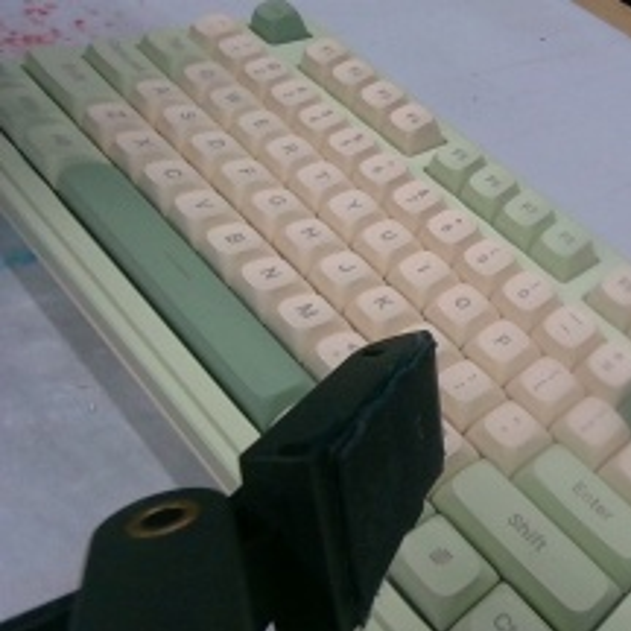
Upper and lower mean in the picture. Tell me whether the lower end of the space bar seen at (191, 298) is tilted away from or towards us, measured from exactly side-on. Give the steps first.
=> Ends: lower (290, 409); upper (71, 166)
Axis, upper to lower (right, down, forward): (0.53, 0.58, -0.62)
Result: towards us
